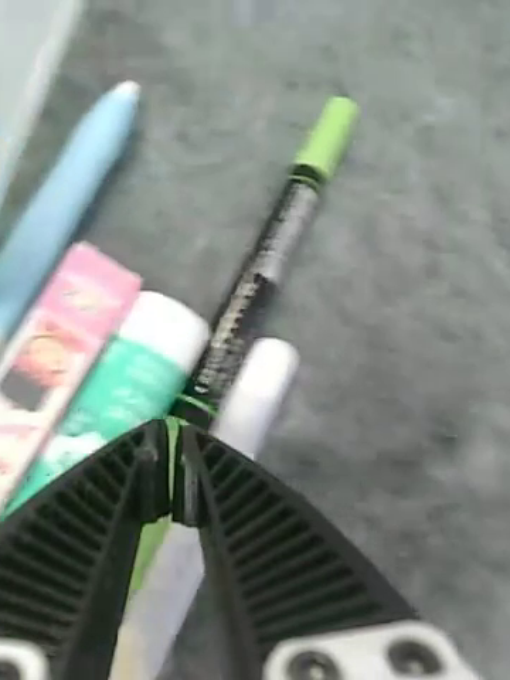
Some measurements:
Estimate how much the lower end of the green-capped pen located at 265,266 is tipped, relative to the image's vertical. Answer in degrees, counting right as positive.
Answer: -25
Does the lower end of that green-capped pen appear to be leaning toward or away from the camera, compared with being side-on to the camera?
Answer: toward
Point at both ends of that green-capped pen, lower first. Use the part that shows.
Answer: 191,422 and 345,97
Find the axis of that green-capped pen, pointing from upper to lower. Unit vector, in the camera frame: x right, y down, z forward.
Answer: x=-0.39, y=0.86, z=-0.32
